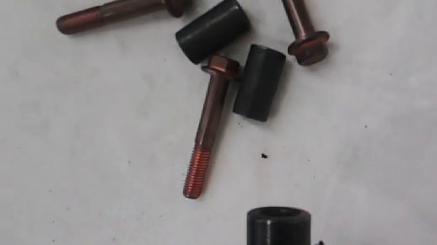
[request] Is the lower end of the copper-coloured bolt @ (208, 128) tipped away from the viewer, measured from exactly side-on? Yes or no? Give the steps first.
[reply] Ends: lower (191, 198); upper (225, 57)
Axis, upper to lower (right, down, forward): x=-0.24, y=0.96, z=0.13
Result: Yes.
